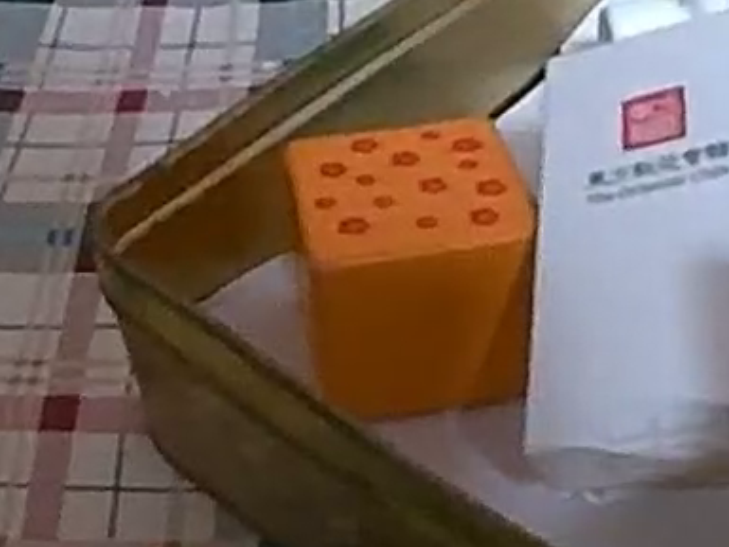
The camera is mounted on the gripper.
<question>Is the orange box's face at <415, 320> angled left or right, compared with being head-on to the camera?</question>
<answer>right</answer>
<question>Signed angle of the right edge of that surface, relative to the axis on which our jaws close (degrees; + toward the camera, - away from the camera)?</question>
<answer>-7</answer>
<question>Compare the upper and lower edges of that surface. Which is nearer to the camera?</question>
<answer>upper</answer>
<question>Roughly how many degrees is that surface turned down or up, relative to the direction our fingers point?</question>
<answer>4 deg down</answer>
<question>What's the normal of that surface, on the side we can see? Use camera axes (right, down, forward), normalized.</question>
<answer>[0.12, 0.64, -0.76]</answer>
